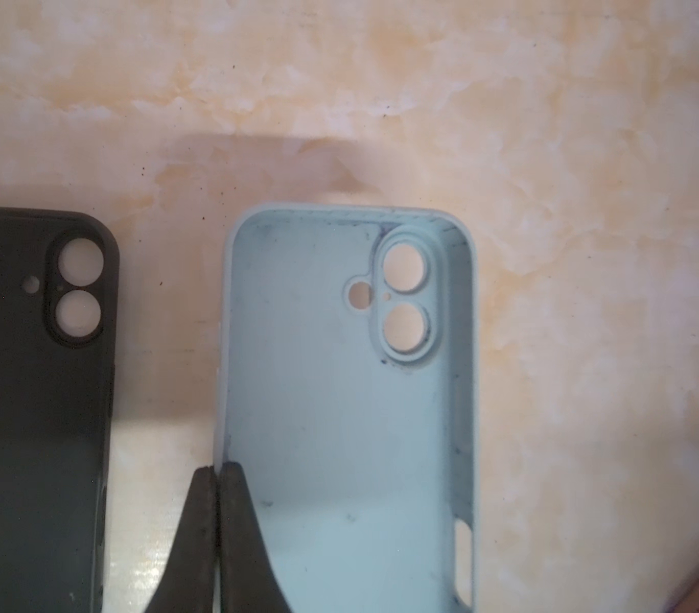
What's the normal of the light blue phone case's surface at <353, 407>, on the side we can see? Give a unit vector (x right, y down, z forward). [0.45, -0.01, -0.89]
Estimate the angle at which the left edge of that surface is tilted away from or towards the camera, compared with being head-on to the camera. 27 degrees towards
